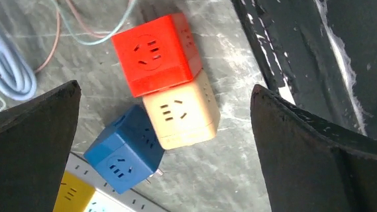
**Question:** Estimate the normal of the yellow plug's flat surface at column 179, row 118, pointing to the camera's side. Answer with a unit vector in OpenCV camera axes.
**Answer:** x=-0.19, y=0.36, z=-0.91

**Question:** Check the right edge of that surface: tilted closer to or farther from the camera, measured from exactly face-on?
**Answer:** closer to the camera

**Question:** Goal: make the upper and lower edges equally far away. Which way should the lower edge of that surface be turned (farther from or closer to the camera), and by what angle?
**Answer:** turn it 24° closer to the camera

